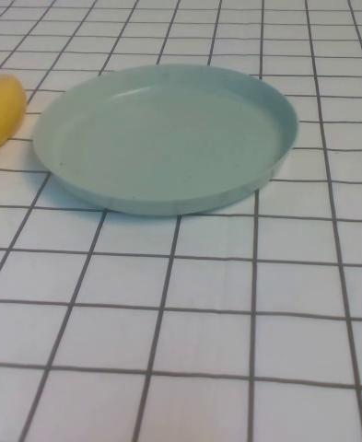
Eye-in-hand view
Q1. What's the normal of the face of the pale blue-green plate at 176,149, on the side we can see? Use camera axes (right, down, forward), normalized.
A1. x=-0.05, y=-0.75, z=-0.66

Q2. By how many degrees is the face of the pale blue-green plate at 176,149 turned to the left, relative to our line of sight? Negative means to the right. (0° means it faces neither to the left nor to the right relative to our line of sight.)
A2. 5

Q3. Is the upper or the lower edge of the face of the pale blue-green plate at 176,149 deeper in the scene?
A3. upper

